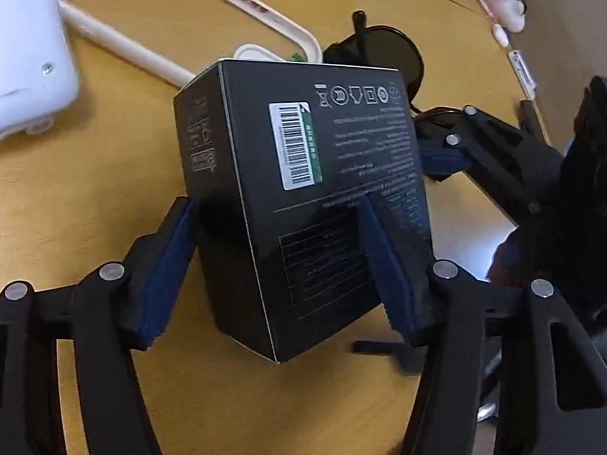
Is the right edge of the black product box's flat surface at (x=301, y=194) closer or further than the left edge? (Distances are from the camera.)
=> Further
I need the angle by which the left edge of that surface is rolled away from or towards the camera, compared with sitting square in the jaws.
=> Towards by 32 degrees
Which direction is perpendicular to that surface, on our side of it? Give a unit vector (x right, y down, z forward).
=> x=0.60, y=0.09, z=-0.80
